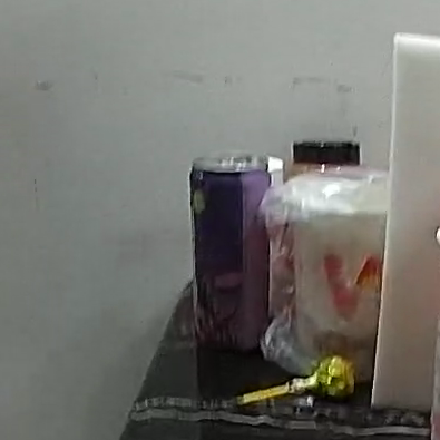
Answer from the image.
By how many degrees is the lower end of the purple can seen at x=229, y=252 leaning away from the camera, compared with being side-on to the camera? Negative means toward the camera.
19
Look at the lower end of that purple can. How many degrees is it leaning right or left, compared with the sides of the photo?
0 degrees
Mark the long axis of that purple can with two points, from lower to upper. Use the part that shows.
x=229, y=350 and x=229, y=155
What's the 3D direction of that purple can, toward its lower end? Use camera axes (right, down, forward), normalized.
[0.01, 0.96, 0.27]
